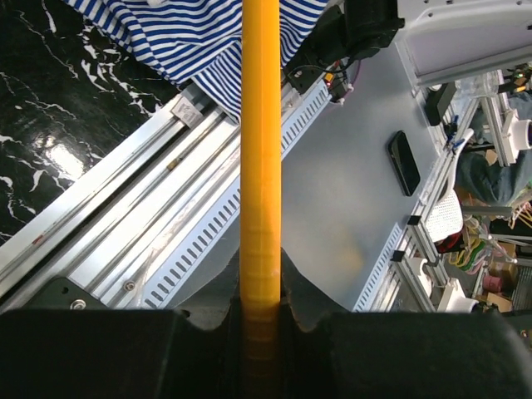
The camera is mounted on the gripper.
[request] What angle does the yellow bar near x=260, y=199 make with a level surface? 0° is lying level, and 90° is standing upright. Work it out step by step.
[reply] Ends: upper x=261, y=0; lower x=260, y=397
Axis, lower to upper (right, down, forward): (0.00, -1.00, 0.04)
Up: (0.64, 0.01, -0.77)
Result: 2°.
